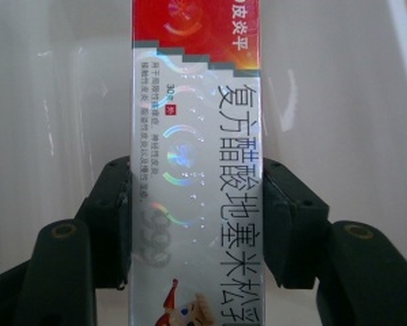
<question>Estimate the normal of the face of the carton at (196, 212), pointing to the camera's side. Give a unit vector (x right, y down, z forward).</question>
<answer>(0.08, -0.09, -0.99)</answer>
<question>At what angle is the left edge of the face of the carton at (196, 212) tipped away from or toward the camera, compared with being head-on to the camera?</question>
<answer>Toward by 3 deg.</answer>
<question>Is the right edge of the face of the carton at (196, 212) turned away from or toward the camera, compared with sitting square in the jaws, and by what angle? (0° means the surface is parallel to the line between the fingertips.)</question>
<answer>Toward by 3 deg.</answer>
